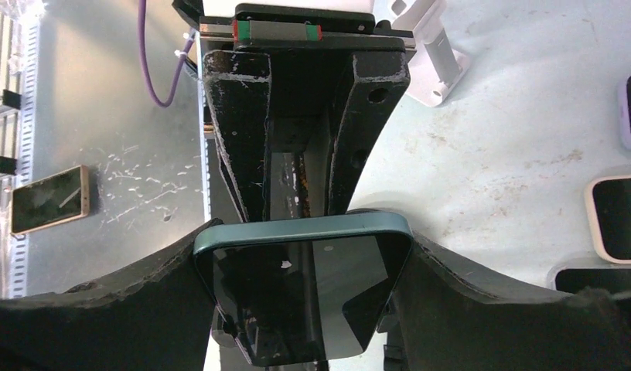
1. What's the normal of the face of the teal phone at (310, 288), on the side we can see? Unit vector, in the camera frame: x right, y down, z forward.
[0.09, 0.69, -0.72]
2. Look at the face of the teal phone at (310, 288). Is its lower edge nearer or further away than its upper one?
further away
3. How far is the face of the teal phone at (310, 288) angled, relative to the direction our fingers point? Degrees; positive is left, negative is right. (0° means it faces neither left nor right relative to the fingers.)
-4
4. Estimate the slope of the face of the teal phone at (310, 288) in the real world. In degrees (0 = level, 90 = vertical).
57 deg
